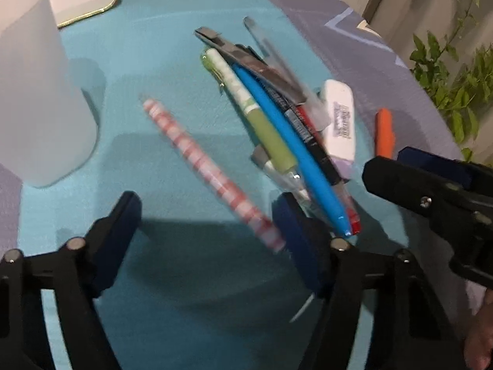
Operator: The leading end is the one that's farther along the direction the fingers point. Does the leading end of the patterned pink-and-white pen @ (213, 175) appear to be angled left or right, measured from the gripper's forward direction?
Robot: Left.
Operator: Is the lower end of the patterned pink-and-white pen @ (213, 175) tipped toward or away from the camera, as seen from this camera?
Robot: Toward the camera.
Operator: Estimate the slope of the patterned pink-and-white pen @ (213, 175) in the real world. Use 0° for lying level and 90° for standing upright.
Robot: 0°.
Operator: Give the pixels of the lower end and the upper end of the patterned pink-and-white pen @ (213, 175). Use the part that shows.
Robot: (283, 248) and (146, 98)
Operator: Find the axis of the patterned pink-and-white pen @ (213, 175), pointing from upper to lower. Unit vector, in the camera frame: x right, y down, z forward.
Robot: [0.69, 0.72, -0.13]
